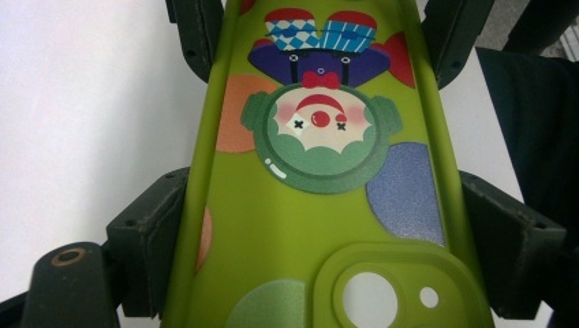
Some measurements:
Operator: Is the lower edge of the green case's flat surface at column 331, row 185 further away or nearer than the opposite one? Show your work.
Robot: Normal (right, down, forward): (-0.02, -0.43, -0.90)
Result: Nearer
